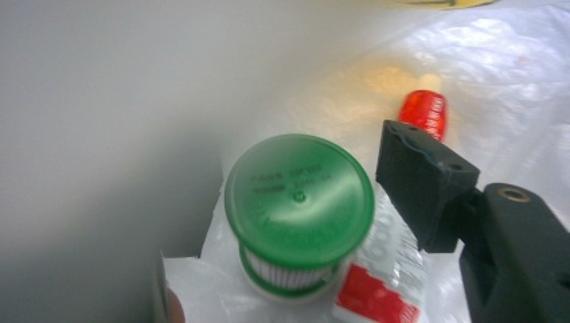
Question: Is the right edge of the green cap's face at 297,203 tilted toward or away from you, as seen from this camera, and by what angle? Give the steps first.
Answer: Normal (right, down, forward): x=0.04, y=-0.54, z=-0.84
Result: 5° away.

